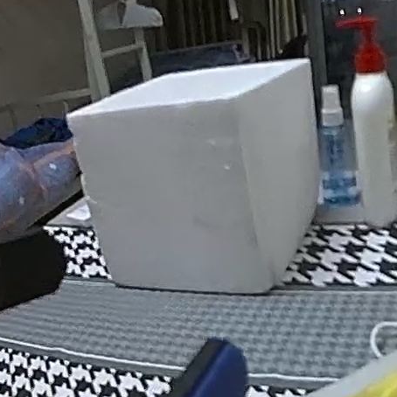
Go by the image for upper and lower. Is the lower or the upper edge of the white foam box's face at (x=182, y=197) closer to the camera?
upper
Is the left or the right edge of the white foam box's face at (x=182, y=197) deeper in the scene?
left
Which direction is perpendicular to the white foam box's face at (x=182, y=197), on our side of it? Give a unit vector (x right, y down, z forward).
(-0.46, 0.38, -0.81)
